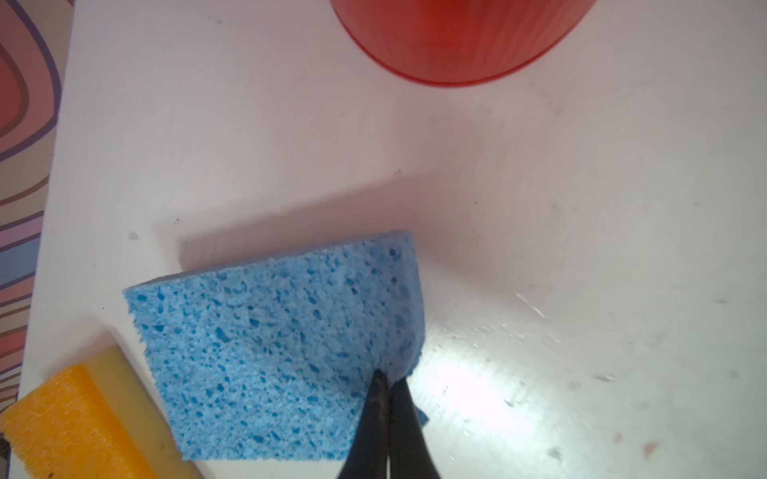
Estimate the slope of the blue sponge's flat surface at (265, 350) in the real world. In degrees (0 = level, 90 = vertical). 1 deg
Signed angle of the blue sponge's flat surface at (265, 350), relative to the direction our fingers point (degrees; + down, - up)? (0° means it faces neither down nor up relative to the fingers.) -16
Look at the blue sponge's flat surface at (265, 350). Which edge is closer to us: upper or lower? The upper edge
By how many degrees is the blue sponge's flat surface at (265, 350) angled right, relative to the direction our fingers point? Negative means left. -11
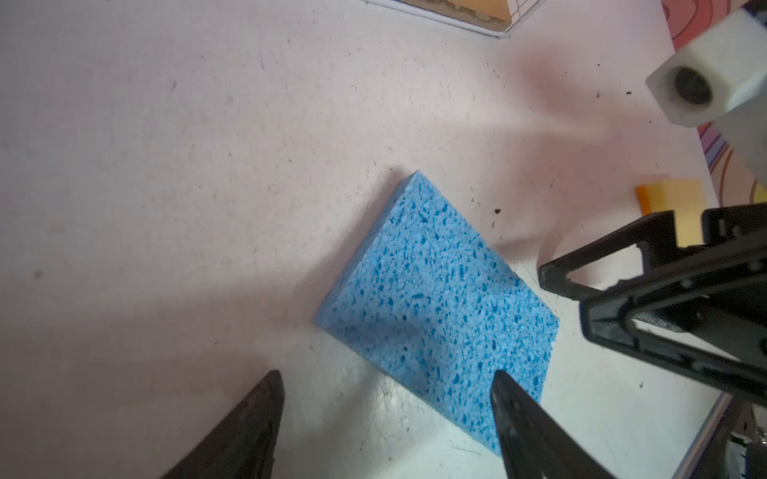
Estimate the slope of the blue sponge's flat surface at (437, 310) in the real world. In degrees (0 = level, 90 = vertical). 0 deg
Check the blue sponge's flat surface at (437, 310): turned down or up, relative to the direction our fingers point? Up
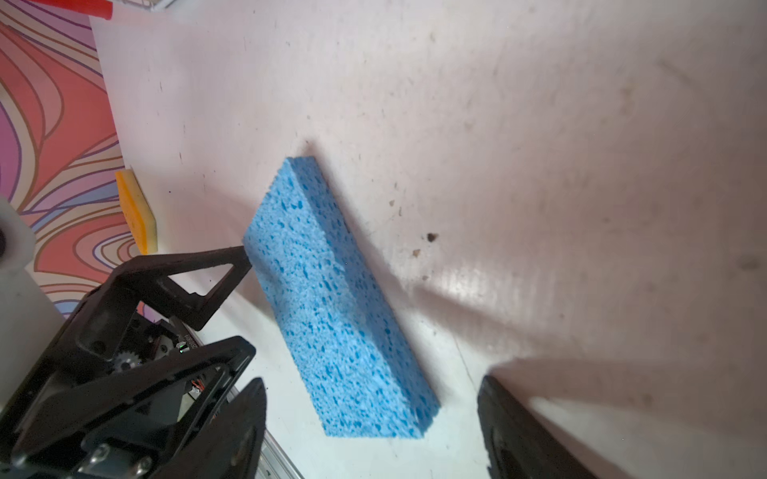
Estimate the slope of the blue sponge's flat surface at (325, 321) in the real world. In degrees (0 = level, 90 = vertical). 1 deg
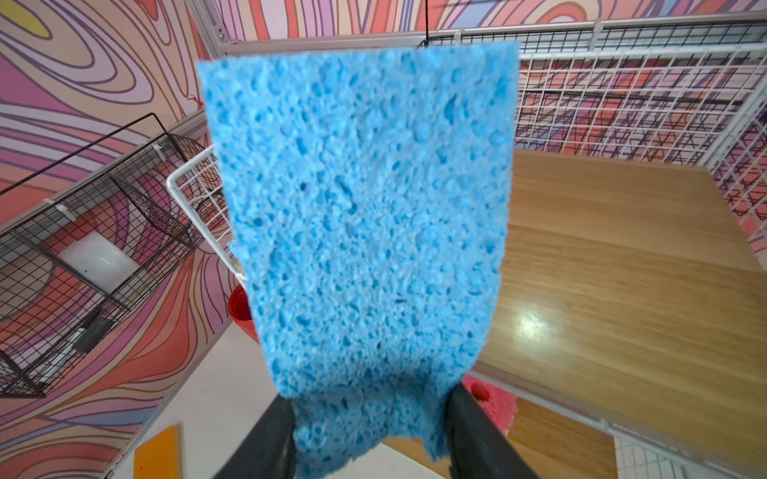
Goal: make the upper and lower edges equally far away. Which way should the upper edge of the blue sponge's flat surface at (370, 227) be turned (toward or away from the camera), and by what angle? Turn it away from the camera by 17 deg
